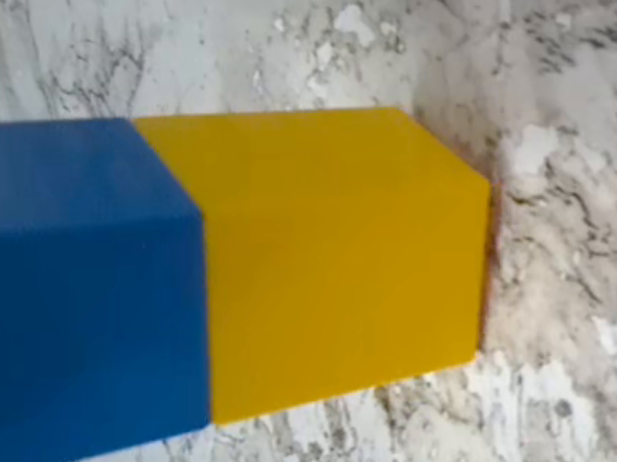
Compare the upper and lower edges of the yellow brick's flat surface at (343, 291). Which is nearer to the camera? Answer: The upper edge.
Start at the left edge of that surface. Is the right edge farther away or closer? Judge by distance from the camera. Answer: Farther away.
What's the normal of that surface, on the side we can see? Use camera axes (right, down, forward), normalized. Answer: x=0.43, y=0.38, z=-0.82
